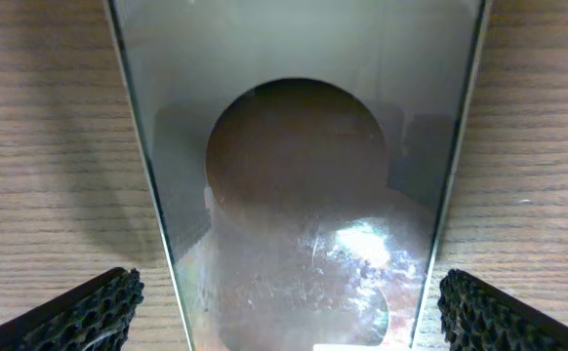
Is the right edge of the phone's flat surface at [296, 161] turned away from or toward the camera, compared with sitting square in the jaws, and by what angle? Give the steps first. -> Normal (right, down, forward): [-0.02, 0.42, -0.91]
Line between the fingertips: [1.00, 0.01, -0.02]
Result: 0°
